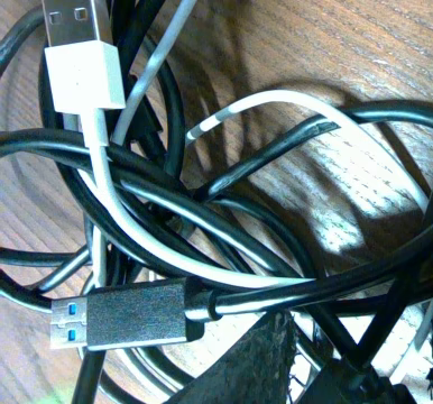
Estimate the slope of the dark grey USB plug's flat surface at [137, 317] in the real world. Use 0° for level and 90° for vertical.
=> 21 degrees.
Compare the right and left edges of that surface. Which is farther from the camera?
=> The left edge.
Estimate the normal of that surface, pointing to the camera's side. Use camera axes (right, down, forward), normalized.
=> [-0.49, -0.08, -0.87]
